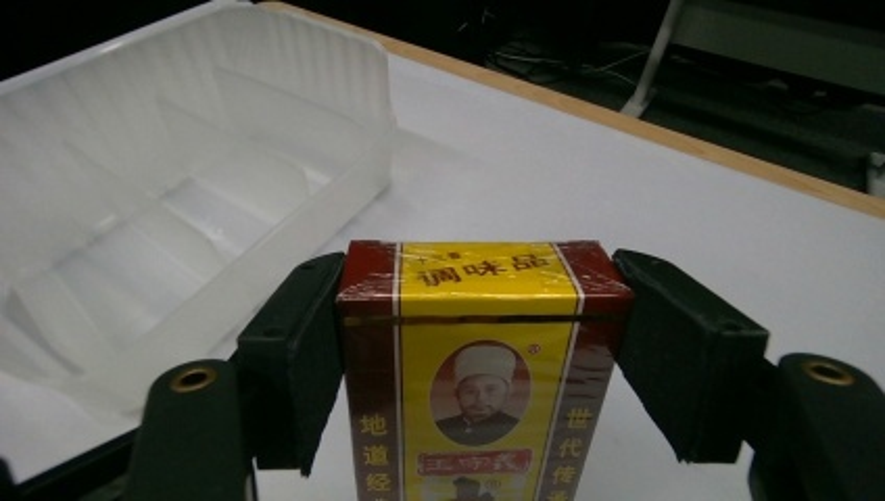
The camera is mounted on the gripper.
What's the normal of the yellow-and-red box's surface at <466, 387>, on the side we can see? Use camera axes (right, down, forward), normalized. x=0.05, y=0.45, z=-0.89
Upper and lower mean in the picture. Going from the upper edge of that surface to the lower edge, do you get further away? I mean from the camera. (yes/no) yes
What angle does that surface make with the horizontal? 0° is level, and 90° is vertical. 66 deg
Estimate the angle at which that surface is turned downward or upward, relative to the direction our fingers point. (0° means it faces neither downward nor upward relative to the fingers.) 9 deg downward
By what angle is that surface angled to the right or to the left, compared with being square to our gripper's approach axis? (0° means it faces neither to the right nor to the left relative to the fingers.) 3 deg to the right
